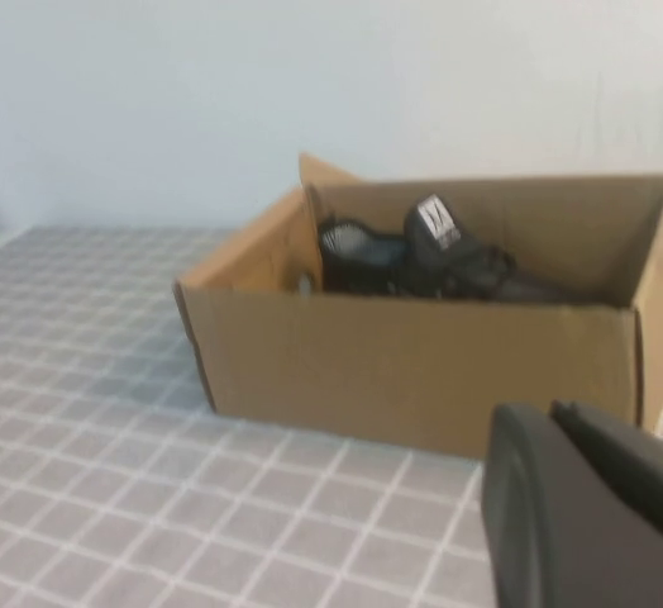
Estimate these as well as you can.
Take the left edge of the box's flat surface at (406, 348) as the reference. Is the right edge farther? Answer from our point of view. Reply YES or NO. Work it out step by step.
Normal (right, down, forward): x=-0.42, y=0.51, z=-0.75
Result: NO

